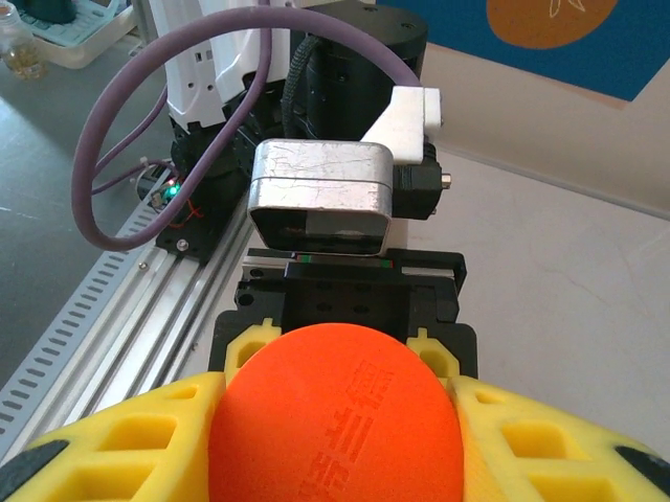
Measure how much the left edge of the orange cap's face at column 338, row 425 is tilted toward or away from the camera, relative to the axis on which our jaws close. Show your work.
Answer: Normal (right, down, forward): [0.05, -0.51, -0.86]
Line between the fingertips: [1.00, 0.01, 0.00]
Result: Toward the camera by 3°.
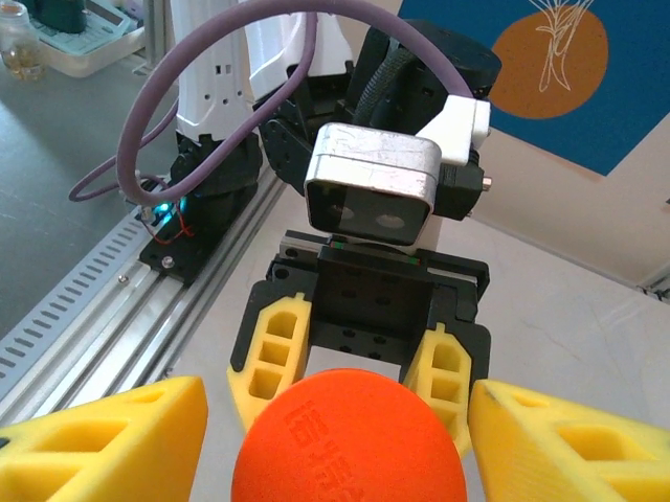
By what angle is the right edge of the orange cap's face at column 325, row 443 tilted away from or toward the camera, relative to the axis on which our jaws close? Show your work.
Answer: Normal (right, down, forward): [-0.05, -0.36, -0.93]
Line between the fingertips: [1.00, 0.01, 0.00]
Result: Toward the camera by 3°.
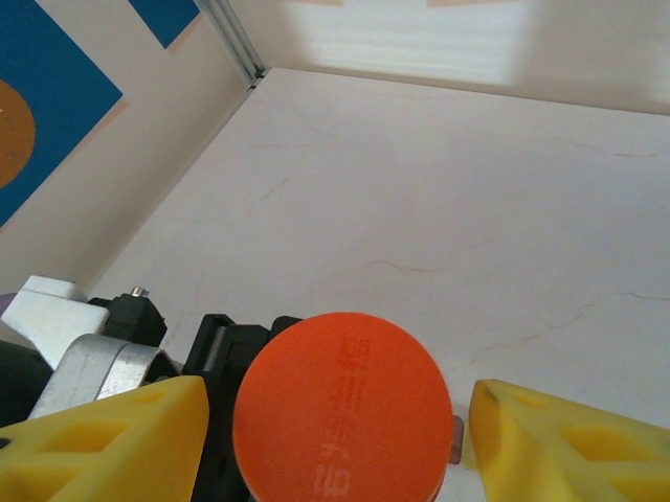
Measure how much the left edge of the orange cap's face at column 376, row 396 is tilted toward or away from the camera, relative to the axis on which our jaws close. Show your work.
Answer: Normal (right, down, forward): [-0.13, -0.46, -0.88]
Line between the fingertips: [1.00, 0.01, 0.00]
Result: Away from the camera by 8°.
